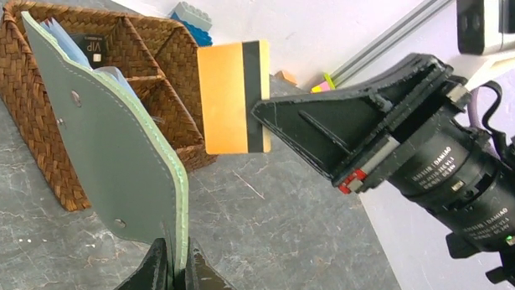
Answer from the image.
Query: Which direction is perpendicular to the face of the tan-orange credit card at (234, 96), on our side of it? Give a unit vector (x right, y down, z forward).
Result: (-0.07, 0.27, -0.96)
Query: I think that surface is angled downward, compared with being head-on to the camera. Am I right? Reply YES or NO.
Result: YES
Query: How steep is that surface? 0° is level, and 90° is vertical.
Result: 75°
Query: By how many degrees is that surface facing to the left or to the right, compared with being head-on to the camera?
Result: Left by 8°
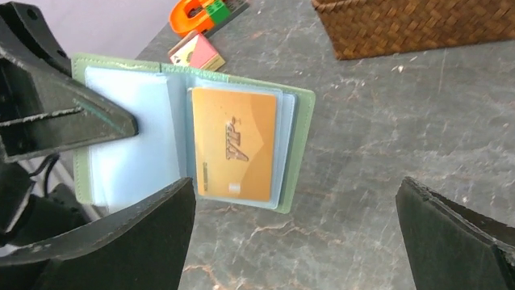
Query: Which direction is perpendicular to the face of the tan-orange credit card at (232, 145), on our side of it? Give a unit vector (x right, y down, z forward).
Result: (-0.06, 0.45, -0.89)
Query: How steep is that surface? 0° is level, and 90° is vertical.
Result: 65°
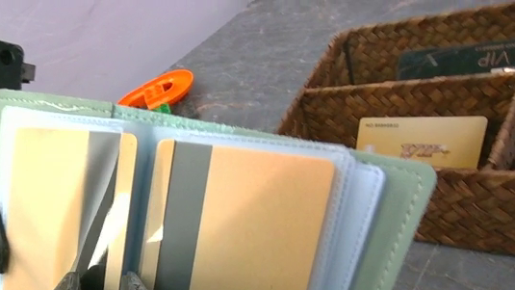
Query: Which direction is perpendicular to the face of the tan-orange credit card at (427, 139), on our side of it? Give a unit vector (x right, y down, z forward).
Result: (-0.48, 0.08, -0.88)
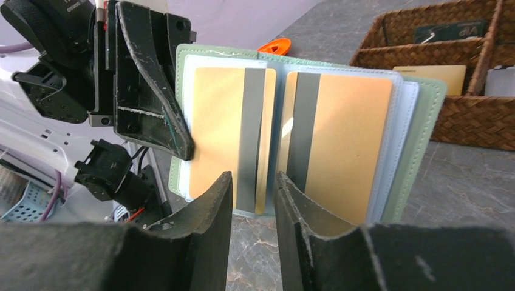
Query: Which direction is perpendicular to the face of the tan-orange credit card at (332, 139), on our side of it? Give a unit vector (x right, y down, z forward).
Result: (-0.32, 0.15, -0.94)
